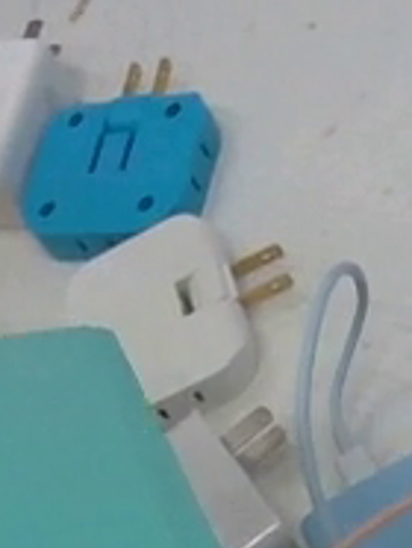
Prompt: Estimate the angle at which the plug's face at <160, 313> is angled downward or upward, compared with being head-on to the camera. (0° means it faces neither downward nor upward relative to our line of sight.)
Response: upward by 34°

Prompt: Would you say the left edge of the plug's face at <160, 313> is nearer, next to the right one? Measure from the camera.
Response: no

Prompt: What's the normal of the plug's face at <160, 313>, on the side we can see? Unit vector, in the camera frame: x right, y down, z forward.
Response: [-0.36, -0.55, -0.76]

